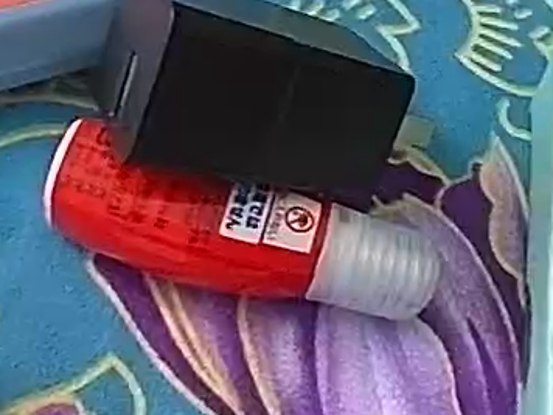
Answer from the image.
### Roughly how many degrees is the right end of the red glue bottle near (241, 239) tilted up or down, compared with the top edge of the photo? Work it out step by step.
Ends: right (441, 282); left (42, 188)
Result: Down by 13°

